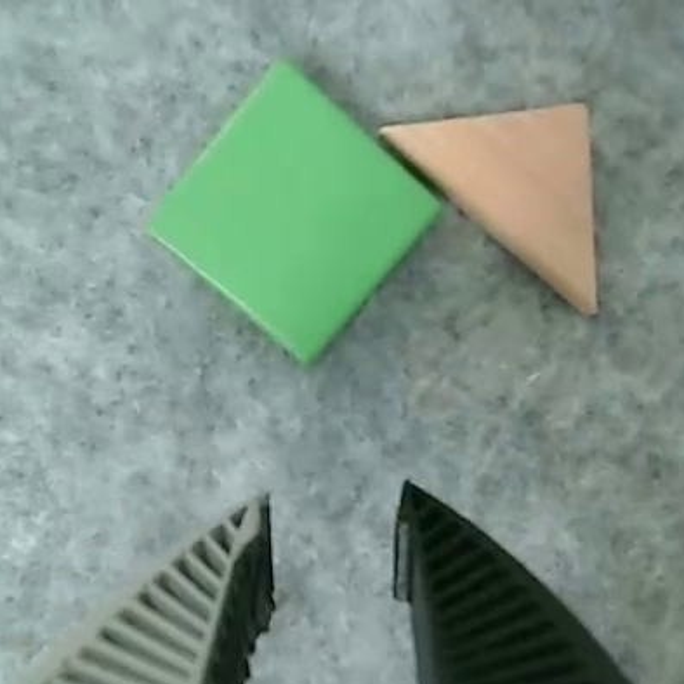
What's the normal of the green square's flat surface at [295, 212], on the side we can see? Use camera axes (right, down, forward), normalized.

(0.05, 0.07, -1.00)

